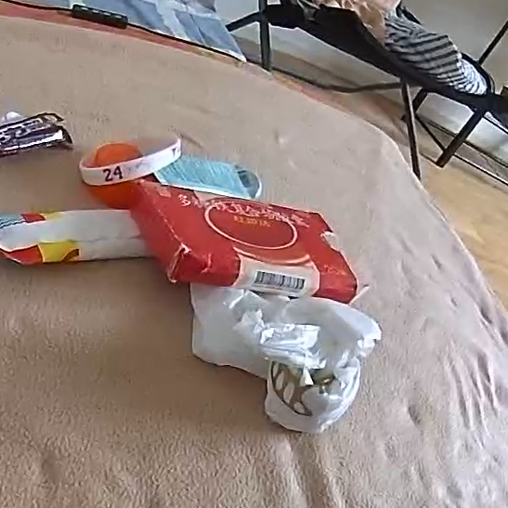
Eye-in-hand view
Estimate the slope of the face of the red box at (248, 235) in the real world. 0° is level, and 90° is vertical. 7°
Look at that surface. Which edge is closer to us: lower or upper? lower
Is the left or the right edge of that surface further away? right
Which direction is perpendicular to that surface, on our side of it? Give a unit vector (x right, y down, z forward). (0.45, -0.77, -0.45)
